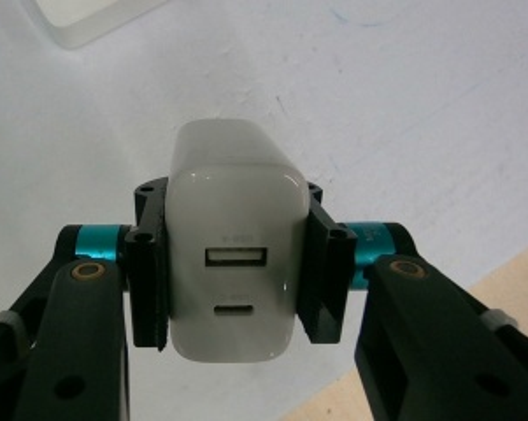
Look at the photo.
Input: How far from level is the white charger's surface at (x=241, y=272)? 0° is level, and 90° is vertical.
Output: 19 degrees
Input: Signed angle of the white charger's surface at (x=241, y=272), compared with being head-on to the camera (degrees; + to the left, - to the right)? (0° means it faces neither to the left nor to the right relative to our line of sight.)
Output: -9
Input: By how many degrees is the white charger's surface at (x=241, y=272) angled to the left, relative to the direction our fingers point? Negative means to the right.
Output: 0
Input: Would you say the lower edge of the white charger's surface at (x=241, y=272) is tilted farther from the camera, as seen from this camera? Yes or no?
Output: yes
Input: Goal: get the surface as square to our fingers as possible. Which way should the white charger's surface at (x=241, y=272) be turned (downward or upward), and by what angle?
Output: turn it 1 degree up
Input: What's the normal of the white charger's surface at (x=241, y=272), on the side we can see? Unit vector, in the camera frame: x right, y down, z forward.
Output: (0.20, 0.32, -0.93)
